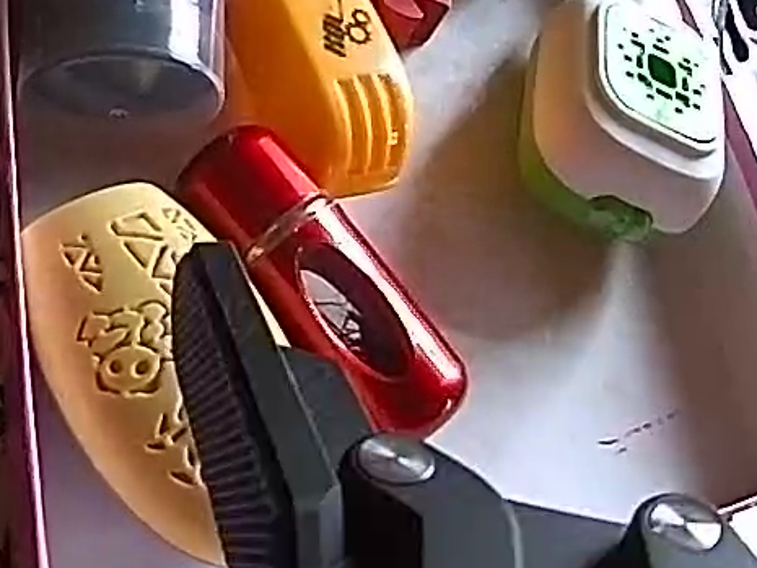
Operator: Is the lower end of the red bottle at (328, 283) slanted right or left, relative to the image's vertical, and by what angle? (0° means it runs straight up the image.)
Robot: Right by 39 degrees.
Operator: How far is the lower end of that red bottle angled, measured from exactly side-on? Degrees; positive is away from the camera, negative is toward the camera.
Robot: -2
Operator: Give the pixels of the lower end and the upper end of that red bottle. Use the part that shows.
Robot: (442, 425) and (212, 142)
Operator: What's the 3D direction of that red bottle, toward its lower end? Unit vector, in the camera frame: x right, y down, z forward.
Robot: (0.64, 0.77, 0.00)
